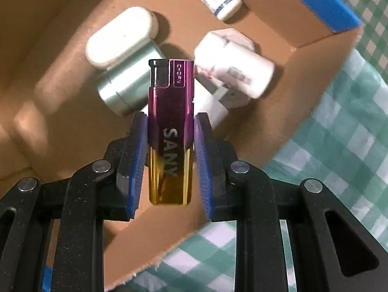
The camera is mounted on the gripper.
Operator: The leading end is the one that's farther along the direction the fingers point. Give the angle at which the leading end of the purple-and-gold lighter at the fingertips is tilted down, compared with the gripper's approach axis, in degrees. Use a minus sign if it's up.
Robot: -71
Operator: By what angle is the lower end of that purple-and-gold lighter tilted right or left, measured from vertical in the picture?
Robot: Left by 2 deg
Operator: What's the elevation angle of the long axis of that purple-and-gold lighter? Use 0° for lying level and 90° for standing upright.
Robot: 2 deg
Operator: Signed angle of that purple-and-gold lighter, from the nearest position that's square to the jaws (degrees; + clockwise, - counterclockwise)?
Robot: 1
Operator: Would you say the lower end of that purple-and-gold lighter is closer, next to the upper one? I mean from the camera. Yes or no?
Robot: No
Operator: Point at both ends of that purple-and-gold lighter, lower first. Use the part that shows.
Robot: <168, 204> and <172, 59>
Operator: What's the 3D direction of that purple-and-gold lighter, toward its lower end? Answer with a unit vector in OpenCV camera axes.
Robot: x=-0.04, y=0.96, z=0.28
